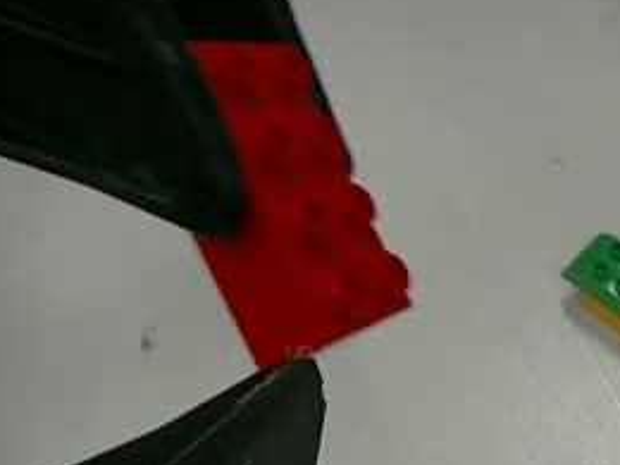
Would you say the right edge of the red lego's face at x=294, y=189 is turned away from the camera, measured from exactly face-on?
Yes
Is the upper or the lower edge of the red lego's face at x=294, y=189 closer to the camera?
The lower edge
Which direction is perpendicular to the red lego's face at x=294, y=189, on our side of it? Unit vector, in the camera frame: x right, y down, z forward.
(0.58, -0.45, -0.68)
